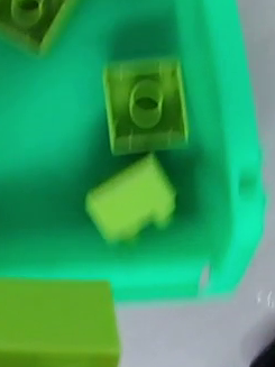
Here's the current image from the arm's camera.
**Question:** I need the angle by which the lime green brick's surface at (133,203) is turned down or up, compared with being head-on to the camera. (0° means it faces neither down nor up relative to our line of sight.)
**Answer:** 17° down

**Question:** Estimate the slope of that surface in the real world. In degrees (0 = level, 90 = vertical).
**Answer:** 8°

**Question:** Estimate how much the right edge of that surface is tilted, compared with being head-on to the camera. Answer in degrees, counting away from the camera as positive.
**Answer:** 4

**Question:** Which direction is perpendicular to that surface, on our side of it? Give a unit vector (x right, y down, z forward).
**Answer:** x=0.08, y=0.24, z=-0.97

